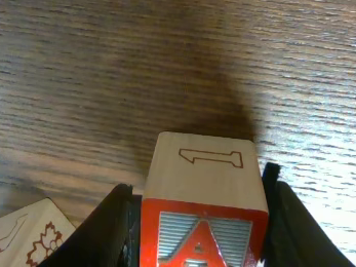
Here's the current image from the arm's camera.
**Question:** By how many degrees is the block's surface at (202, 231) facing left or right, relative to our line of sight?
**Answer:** Left by 4°.

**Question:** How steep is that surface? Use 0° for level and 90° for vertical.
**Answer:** 11°.

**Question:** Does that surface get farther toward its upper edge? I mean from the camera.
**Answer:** No.

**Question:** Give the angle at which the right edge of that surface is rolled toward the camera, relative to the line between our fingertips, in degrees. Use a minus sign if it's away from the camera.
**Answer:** 6

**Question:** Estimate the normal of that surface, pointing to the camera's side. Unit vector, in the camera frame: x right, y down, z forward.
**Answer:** [-0.13, 0.35, -0.93]

